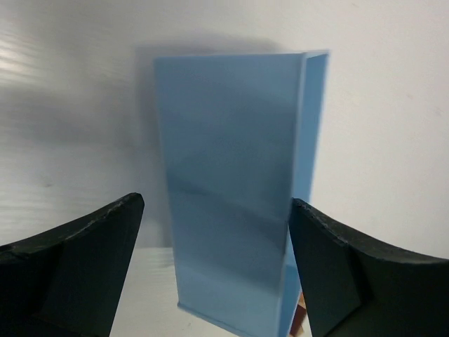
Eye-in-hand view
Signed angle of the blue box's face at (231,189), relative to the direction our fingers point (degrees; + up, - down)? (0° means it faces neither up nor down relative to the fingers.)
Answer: 28
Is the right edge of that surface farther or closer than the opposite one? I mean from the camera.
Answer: closer
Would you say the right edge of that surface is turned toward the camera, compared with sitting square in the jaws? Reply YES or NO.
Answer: YES
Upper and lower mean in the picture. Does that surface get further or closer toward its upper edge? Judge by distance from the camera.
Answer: closer
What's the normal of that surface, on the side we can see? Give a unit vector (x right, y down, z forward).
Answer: [-0.37, 0.34, -0.86]
